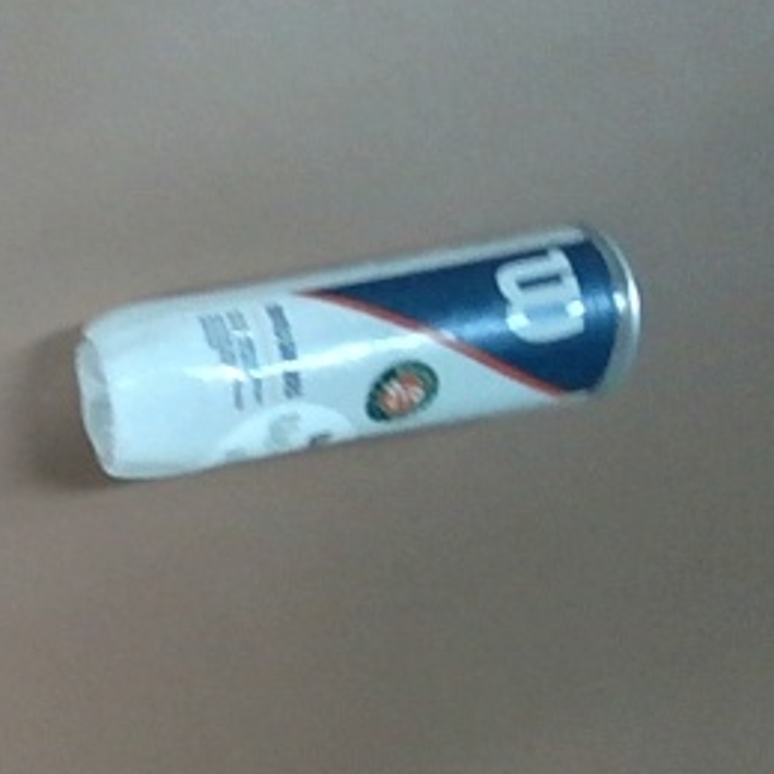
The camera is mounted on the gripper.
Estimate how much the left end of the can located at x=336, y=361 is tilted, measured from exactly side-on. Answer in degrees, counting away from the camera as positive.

-23

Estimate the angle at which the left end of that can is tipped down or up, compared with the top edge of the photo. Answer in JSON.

{"direction": "down", "degrees": 11}

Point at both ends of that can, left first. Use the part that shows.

x=82, y=412 and x=639, y=300

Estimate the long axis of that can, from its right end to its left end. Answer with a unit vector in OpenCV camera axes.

x=-0.90, y=0.17, z=-0.40

